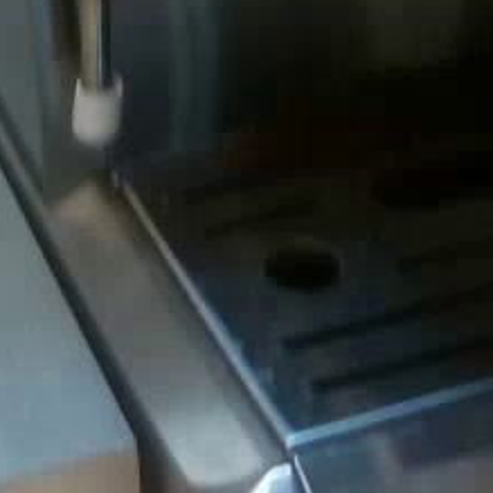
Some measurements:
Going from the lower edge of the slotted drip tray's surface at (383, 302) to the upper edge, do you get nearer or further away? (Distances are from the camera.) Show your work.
Normal (right, down, forward): [0.02, -0.76, -0.65]
Result: Further away.
